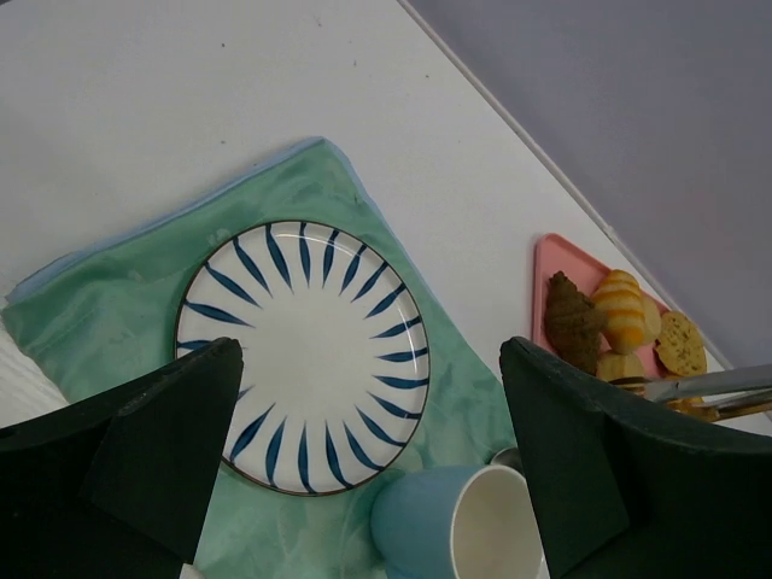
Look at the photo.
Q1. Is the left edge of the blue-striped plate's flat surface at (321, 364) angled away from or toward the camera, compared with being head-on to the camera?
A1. toward

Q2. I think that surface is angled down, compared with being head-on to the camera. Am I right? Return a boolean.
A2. false

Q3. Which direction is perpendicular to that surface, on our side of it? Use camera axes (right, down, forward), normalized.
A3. x=0.55, y=-0.29, z=-0.78

